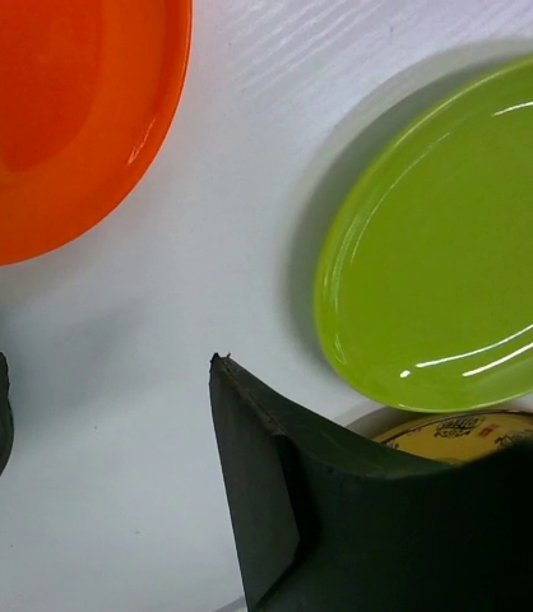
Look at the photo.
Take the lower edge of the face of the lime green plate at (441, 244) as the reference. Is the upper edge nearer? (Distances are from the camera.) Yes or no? Yes
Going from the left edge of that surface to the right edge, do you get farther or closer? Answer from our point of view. Farther
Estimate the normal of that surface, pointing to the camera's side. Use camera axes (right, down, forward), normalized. x=0.27, y=0.50, z=-0.82
